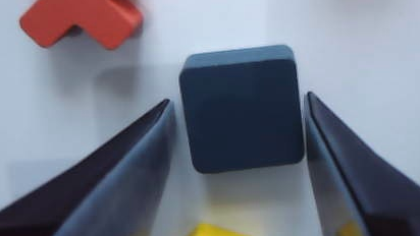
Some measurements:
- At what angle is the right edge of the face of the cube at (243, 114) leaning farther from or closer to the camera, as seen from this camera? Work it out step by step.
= Normal (right, down, forward): (-0.12, 0.40, -0.91)
Result: Closer to the camera by 4 deg.
